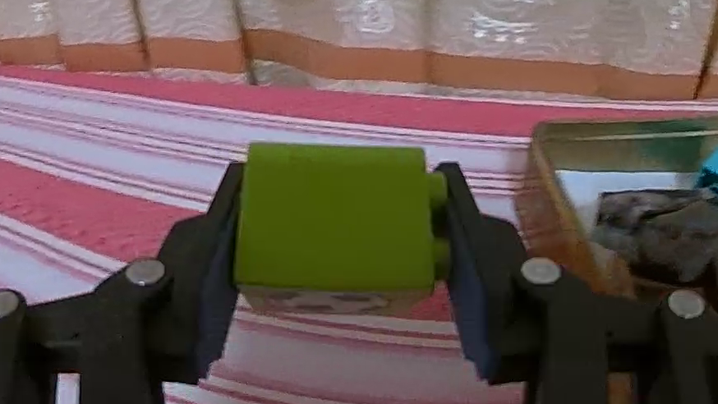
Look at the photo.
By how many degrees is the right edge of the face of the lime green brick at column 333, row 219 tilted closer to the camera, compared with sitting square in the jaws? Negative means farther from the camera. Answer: 1
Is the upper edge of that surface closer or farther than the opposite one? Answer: Farther.
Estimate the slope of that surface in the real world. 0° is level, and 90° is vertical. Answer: 29 degrees.
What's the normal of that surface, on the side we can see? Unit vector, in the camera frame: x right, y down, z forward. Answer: (0.03, -0.38, -0.92)
